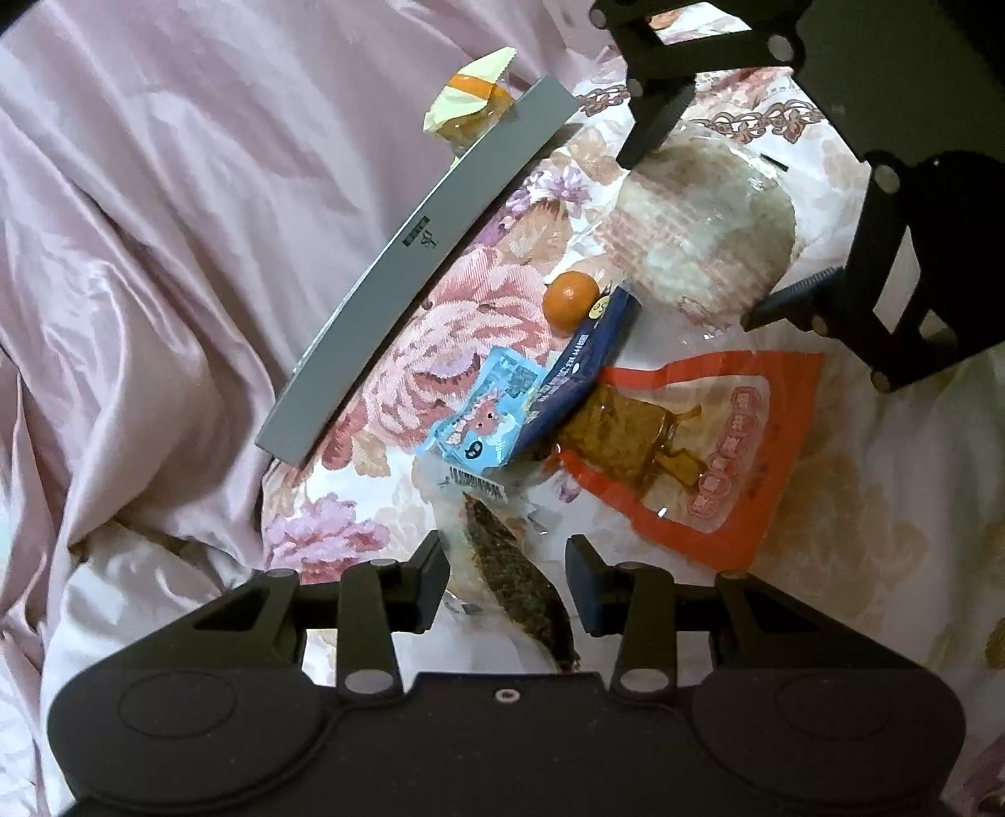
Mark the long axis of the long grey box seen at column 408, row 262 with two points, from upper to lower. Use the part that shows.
column 566, row 87 and column 275, row 459
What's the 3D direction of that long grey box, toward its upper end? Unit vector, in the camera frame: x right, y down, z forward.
[0.60, -0.80, -0.04]
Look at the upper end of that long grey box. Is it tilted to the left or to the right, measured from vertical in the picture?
right
